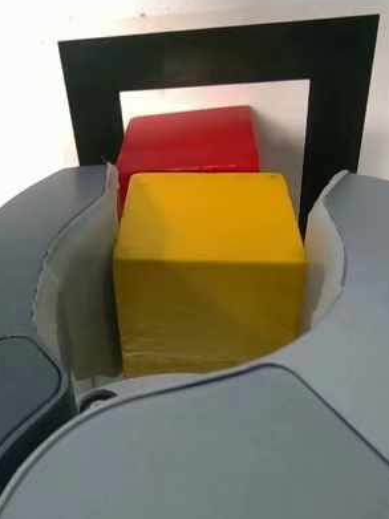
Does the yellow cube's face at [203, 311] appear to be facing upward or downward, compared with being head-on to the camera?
Down
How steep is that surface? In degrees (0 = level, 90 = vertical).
7 degrees
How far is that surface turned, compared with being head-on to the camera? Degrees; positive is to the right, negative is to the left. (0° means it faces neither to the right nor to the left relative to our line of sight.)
-2
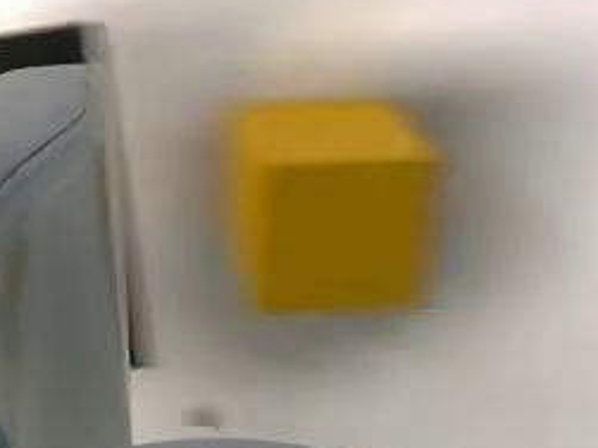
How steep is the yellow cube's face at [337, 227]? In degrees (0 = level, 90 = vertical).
3 degrees
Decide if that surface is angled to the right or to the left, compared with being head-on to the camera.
Right
